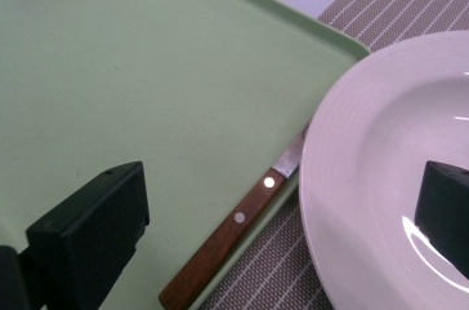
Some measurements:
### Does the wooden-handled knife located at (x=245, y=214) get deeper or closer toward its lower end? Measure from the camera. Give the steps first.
Ends: lower (x=167, y=309); upper (x=313, y=132)
Axis, upper to lower (right, down, forward): x=-0.65, y=0.71, z=-0.27
Result: closer

